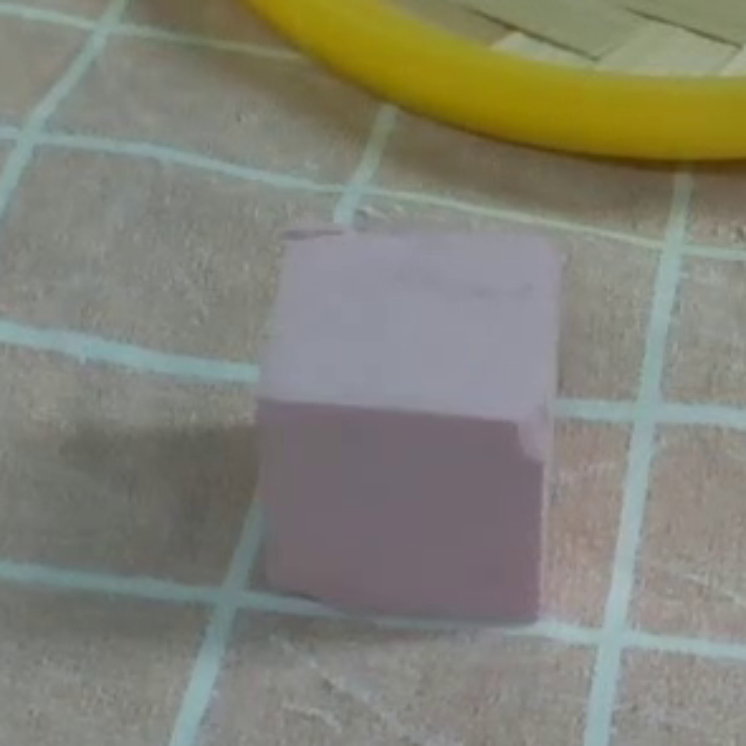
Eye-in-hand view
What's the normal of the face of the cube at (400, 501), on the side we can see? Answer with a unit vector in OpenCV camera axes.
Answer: (-0.16, 0.64, -0.75)
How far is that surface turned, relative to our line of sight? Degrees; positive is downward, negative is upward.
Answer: 43
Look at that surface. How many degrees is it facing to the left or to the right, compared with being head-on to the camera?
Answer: 12° to the left
